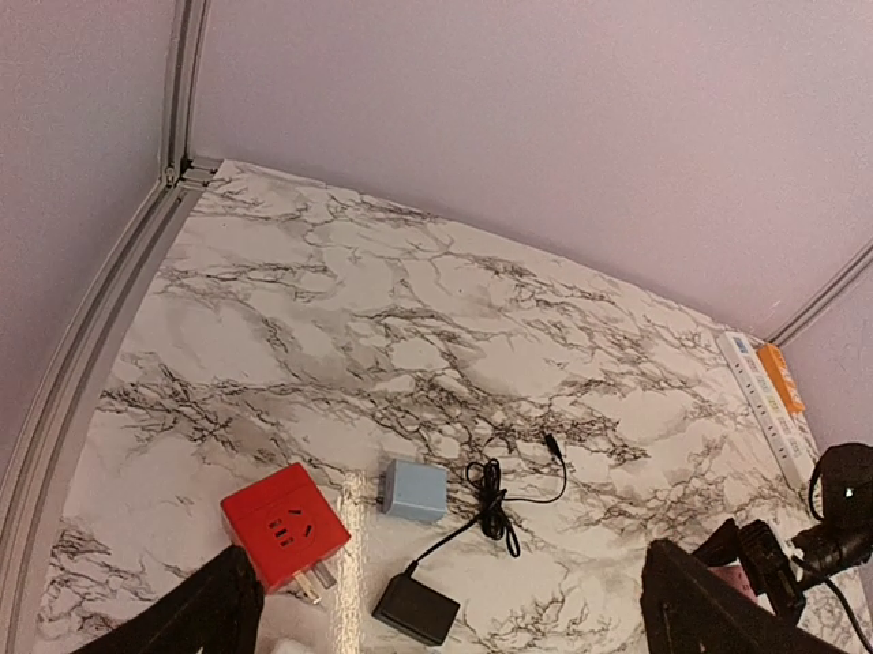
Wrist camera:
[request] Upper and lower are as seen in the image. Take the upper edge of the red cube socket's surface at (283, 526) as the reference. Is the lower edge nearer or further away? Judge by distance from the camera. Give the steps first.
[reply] Normal (right, down, forward): [0.35, -0.62, -0.70]
Result: Nearer
